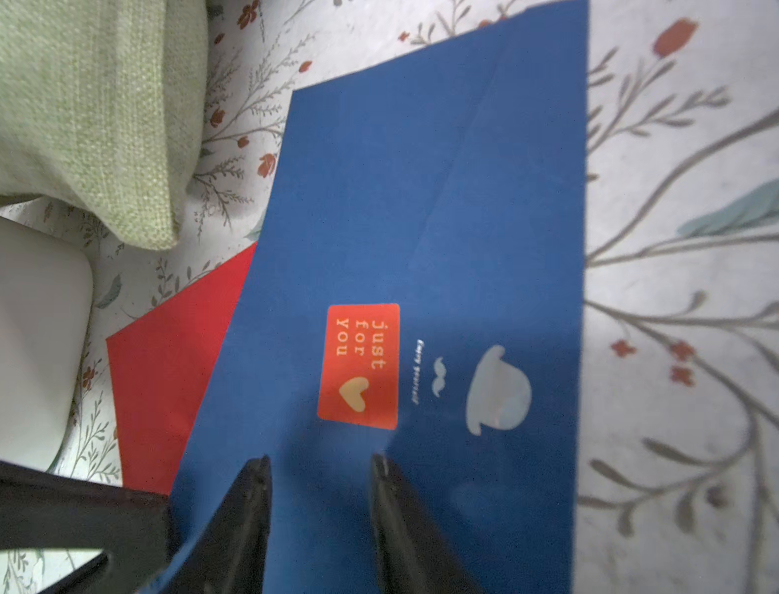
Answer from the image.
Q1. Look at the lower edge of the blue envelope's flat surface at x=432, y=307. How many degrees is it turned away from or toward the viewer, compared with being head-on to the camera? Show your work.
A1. Normal (right, down, forward): [-0.30, -0.22, -0.93]
Result: toward by 11 deg

